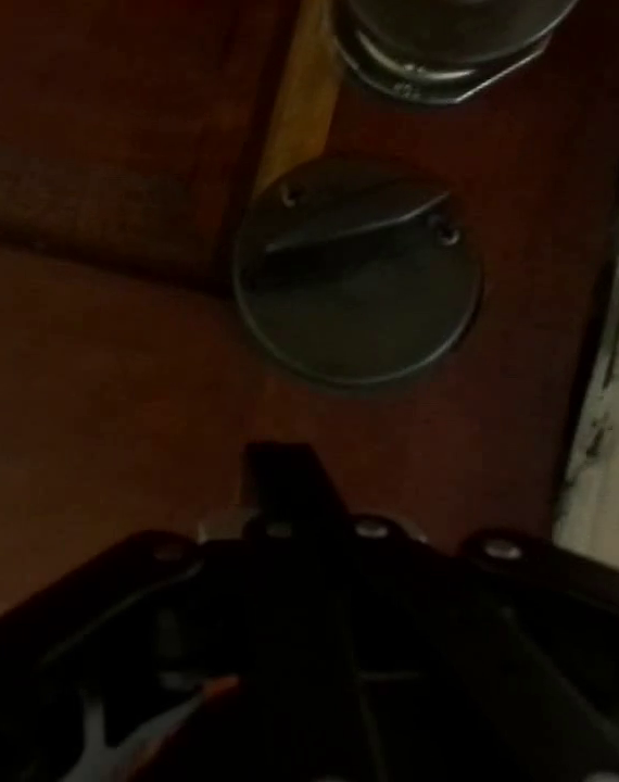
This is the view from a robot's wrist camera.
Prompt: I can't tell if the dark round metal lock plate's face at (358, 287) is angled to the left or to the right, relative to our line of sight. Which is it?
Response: right

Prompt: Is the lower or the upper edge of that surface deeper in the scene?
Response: the upper edge

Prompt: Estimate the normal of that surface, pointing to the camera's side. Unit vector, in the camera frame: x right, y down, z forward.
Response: x=0.12, y=-0.17, z=-0.98

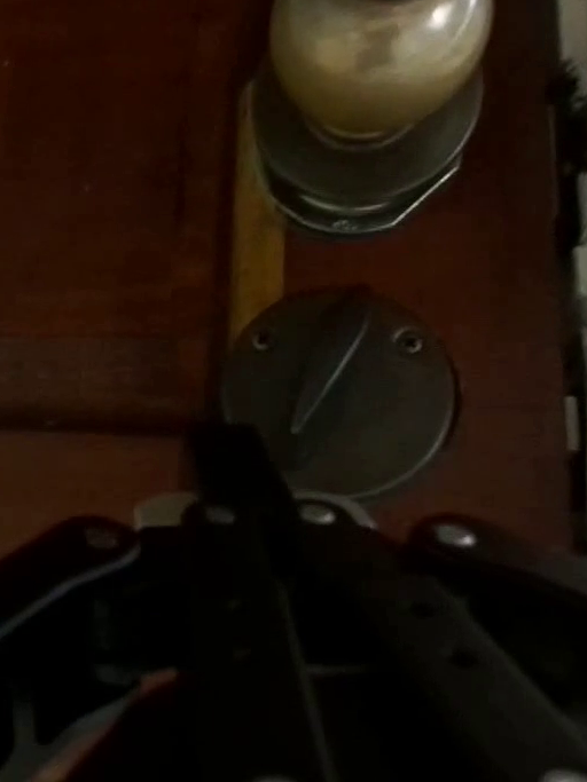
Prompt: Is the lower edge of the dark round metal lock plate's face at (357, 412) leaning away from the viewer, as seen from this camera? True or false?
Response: false

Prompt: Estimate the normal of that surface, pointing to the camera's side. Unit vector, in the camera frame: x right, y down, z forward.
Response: x=0.02, y=-0.28, z=-0.96

